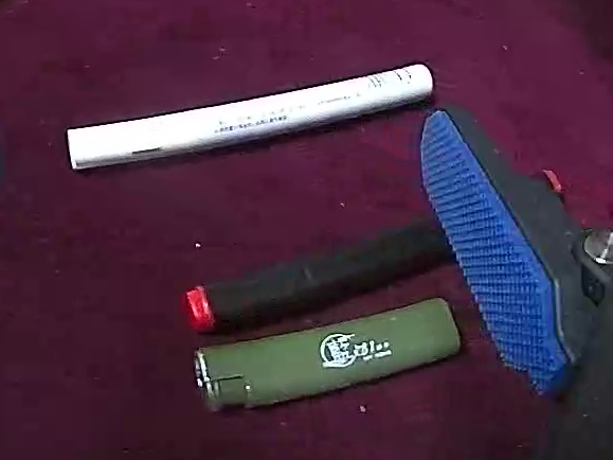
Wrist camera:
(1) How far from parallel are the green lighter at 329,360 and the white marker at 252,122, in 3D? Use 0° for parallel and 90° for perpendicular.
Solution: 6 deg
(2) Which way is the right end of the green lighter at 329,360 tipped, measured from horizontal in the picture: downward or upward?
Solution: up
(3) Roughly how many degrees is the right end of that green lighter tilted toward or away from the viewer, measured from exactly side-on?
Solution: away by 20 deg
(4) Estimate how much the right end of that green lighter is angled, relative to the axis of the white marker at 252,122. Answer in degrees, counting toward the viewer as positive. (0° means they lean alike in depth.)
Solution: -1
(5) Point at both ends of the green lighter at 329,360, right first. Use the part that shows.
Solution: 457,323 and 198,385
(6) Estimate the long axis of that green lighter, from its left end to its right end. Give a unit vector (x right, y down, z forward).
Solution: [0.93, -0.15, 0.33]
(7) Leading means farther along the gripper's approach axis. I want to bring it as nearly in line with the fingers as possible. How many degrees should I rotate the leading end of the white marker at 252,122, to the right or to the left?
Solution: turn it left by 74 deg
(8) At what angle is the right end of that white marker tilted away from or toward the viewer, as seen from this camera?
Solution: away by 18 deg
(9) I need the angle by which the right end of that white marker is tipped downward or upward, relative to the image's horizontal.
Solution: up by 12 deg
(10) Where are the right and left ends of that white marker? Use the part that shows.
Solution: 433,79 and 68,154
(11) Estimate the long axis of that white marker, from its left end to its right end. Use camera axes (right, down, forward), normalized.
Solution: [0.91, -0.25, 0.32]
